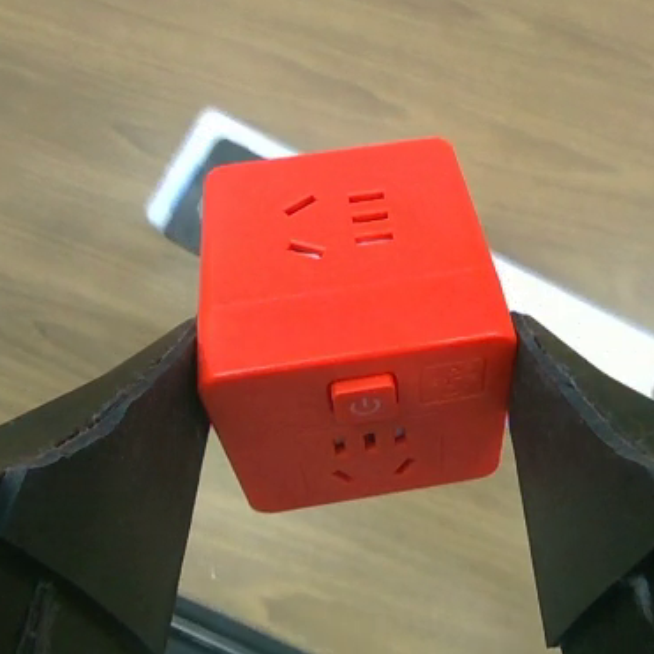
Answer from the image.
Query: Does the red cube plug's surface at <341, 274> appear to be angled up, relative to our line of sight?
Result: Yes.
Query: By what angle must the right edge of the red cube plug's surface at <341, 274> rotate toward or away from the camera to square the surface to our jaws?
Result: Turn it 3° away from the camera.
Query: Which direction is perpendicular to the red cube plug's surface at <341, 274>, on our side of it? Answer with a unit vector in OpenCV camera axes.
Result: x=-0.14, y=-0.58, z=-0.80
